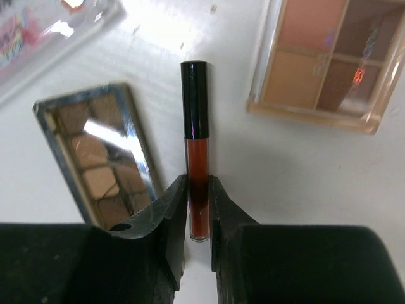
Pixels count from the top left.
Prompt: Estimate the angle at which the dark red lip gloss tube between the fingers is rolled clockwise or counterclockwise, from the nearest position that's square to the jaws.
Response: 1 deg counterclockwise

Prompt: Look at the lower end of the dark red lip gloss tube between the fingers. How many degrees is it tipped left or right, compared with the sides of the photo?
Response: 2 deg right

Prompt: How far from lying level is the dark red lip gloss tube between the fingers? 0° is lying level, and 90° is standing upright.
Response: 1 deg

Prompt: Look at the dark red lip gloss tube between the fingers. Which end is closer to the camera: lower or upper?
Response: upper

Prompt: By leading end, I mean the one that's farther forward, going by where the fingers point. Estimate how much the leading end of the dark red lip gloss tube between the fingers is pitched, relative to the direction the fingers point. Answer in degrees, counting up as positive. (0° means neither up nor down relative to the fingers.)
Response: 59

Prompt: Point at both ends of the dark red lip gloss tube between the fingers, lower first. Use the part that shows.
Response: (199, 241) and (194, 61)

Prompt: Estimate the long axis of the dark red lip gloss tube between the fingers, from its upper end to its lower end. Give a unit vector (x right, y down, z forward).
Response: x=0.02, y=0.95, z=0.33

